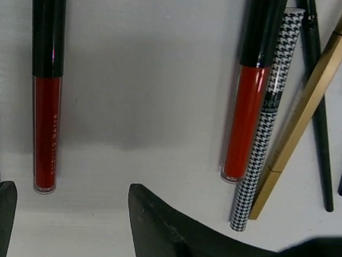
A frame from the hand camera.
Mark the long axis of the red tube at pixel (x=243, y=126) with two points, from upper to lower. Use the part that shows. (x=256, y=66) and (x=232, y=183)
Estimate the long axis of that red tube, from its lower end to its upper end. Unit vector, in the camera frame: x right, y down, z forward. [0.04, -0.87, -0.49]
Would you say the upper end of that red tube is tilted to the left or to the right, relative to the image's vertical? right
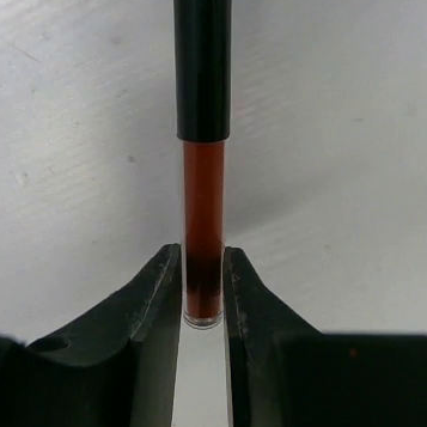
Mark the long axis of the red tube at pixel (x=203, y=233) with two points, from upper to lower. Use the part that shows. (x=205, y=141) and (x=202, y=328)
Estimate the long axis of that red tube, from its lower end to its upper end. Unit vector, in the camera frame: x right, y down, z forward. [0.02, -0.83, -0.56]
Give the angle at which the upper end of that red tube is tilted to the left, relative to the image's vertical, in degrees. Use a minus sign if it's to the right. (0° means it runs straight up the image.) -1
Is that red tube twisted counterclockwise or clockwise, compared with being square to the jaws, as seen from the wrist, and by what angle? 2° CW
